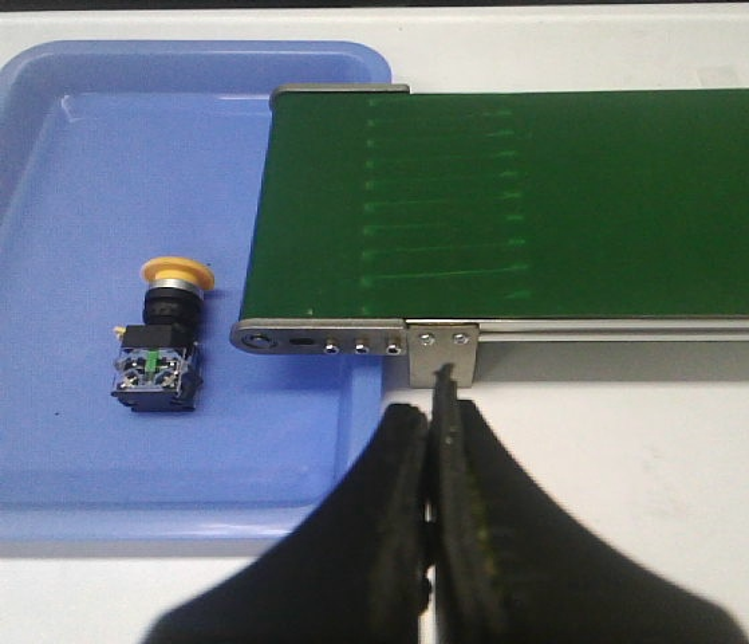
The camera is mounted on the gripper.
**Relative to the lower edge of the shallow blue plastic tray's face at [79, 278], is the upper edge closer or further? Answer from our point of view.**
Further.

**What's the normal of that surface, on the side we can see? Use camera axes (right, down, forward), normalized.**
x=-0.07, y=-0.48, z=-0.87

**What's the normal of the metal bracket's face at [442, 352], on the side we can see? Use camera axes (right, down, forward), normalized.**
x=-0.02, y=0.87, z=-0.50

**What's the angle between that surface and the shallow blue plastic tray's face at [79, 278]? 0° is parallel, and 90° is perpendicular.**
89°.

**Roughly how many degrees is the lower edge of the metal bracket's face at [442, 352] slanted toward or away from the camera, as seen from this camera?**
Away from the camera by 63°.

